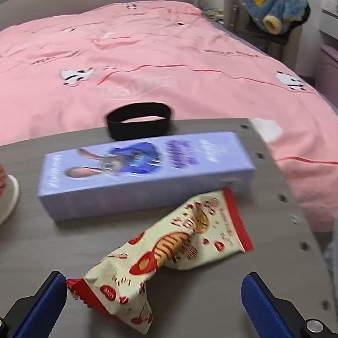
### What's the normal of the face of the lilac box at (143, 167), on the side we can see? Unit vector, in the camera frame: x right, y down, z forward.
x=0.04, y=-0.68, z=-0.73

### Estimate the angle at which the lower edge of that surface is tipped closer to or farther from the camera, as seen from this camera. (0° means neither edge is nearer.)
43 degrees closer to the camera.

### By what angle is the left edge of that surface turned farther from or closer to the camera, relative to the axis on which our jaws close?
1 degree farther from the camera.

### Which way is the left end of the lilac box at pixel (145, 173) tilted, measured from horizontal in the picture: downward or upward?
Downward.

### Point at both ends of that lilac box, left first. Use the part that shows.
(38, 194) and (253, 157)

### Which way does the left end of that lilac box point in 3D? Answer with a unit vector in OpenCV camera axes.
x=-0.97, y=0.16, z=-0.16

